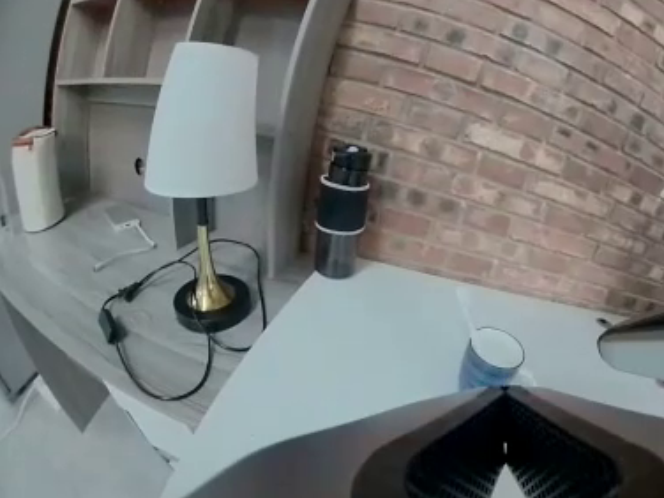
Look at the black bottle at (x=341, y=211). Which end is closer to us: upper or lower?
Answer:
upper
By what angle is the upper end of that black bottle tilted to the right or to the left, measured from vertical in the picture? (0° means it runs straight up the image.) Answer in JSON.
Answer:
{"direction": "right", "degrees": 9}
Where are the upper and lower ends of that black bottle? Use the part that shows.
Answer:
(x=354, y=144) and (x=333, y=278)
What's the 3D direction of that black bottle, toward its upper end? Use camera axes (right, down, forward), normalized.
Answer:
x=0.10, y=-0.91, z=-0.40
